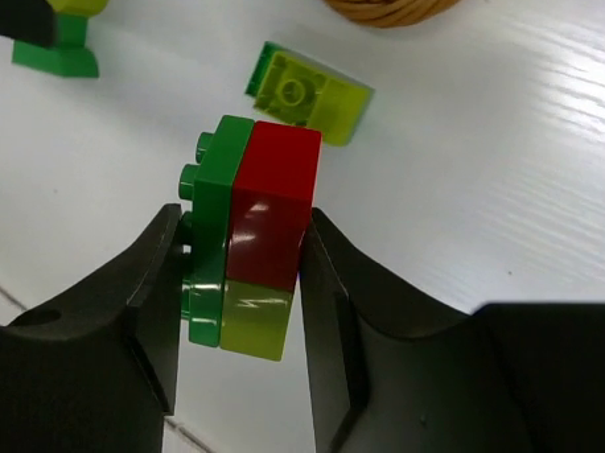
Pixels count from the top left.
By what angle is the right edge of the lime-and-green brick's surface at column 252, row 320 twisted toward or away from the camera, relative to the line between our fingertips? 6° toward the camera
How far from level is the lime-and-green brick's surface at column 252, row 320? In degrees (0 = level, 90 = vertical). 29°
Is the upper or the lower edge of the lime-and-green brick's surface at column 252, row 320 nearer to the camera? the upper edge
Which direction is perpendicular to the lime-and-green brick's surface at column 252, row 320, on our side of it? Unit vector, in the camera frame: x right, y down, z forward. [-0.02, 0.60, -0.80]
